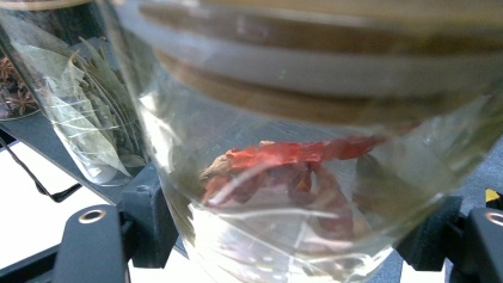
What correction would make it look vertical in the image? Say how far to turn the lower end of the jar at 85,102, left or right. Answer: Turn it left by 25°
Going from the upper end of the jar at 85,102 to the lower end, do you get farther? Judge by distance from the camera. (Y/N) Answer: Y
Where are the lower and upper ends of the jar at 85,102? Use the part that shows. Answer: 122,184 and 37,0
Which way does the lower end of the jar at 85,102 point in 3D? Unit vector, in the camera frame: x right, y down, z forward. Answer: (0.01, 0.79, 0.61)
